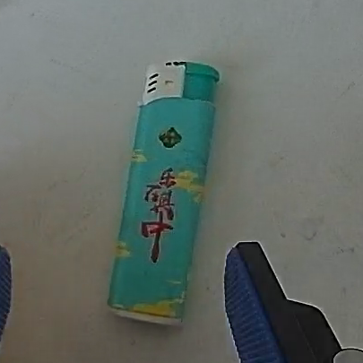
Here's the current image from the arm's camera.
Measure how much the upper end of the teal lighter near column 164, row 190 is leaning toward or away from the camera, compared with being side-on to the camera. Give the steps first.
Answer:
Ends: upper column 182, row 60; lower column 144, row 320
Axis, lower to upper (right, down, forward): [0.13, -0.98, 0.14]
Result: 7 degrees away
